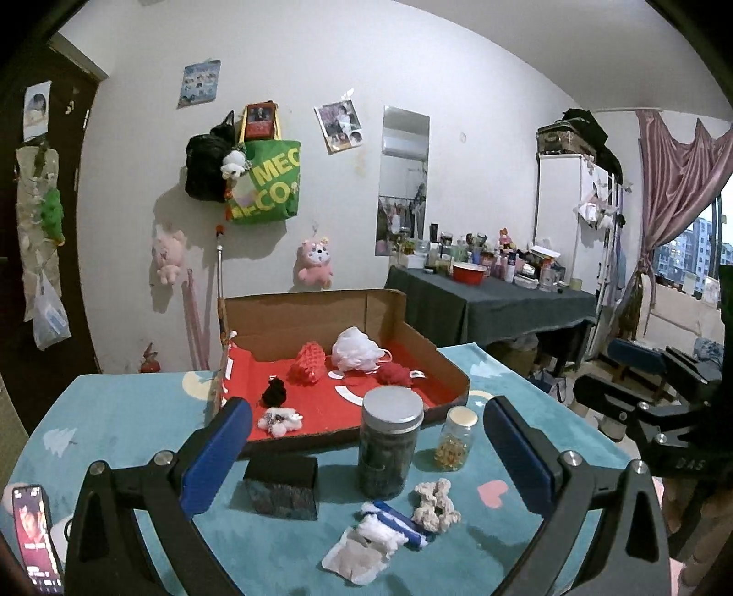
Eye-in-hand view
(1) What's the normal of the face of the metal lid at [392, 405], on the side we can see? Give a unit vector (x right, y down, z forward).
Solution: x=0.04, y=-0.96, z=-0.29
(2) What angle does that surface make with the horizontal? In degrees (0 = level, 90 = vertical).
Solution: 1 degree.
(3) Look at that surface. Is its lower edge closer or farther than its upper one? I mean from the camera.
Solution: Closer.
